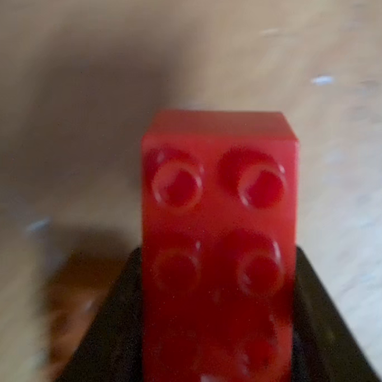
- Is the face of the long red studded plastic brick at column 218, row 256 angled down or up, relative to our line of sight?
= down
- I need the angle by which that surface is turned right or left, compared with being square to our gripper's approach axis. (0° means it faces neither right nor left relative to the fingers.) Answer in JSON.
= {"direction": "left", "degrees": 4}
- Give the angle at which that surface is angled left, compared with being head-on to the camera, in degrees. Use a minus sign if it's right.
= 3
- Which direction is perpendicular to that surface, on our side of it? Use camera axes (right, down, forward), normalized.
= [-0.11, 0.33, -0.94]
